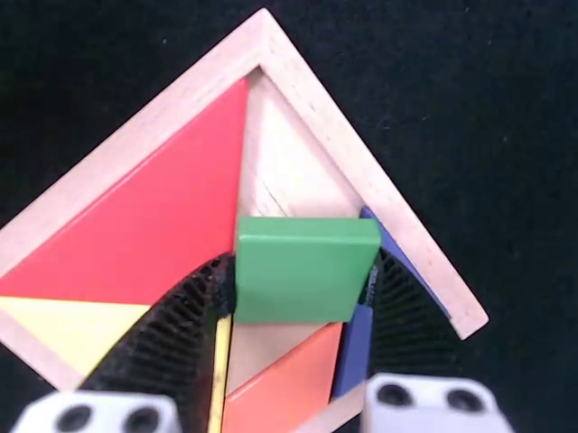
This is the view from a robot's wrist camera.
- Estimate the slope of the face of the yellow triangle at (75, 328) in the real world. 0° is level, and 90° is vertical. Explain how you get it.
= Normal (right, down, forward): [0.12, 0.30, -0.95]
Up: [0.12, 0.25, -0.96]
Result: 3°
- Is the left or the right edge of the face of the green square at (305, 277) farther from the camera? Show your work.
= Normal (right, down, forward): [0.08, 0.57, -0.82]
Result: the right edge
